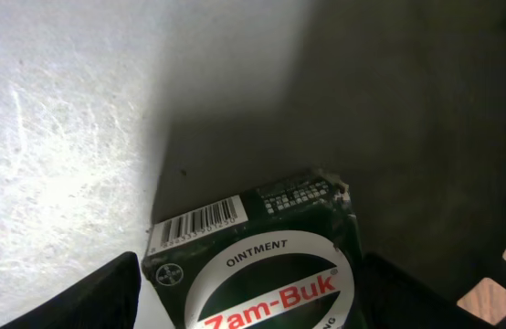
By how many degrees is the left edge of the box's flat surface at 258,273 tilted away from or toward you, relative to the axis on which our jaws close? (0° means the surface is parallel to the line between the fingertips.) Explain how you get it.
Normal (right, down, forward): [0.18, 0.27, -0.95]
Line between the fingertips: [1.00, 0.01, 0.02]
Result: toward by 10 deg
